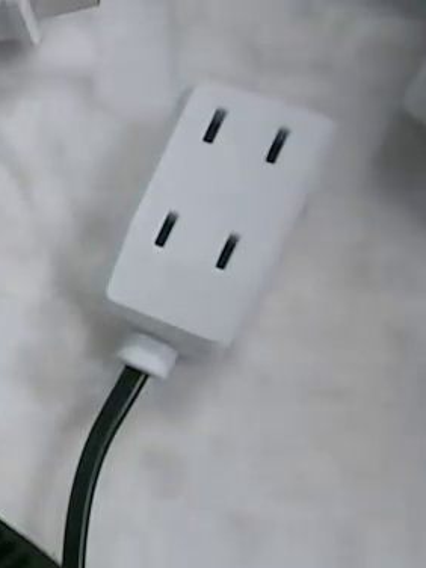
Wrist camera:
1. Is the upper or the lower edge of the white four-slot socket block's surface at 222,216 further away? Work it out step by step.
Normal (right, down, forward): (0.09, -0.18, -0.98)
Result: the upper edge
